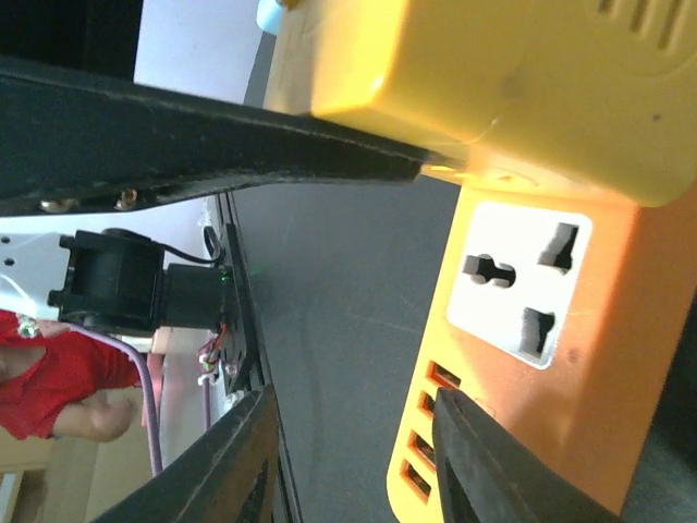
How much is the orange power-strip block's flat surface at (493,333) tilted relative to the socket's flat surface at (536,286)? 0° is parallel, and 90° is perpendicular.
1°
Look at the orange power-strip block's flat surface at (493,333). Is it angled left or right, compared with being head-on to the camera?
left
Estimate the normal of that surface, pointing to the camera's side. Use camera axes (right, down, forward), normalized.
[-0.88, -0.13, -0.46]
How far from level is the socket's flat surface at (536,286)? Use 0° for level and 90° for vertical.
0°
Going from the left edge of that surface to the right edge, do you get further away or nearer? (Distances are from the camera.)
nearer
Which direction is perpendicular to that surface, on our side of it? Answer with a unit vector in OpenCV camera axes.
[-0.88, -0.14, -0.46]
